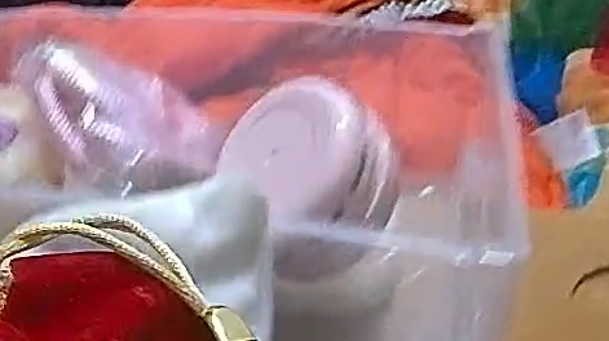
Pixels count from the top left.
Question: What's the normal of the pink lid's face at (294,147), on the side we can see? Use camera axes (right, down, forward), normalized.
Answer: (-0.60, -0.45, -0.66)

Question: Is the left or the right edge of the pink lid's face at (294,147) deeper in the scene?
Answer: Left

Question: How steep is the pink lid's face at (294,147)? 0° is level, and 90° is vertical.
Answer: 43°

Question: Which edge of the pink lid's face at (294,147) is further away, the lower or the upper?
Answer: Upper

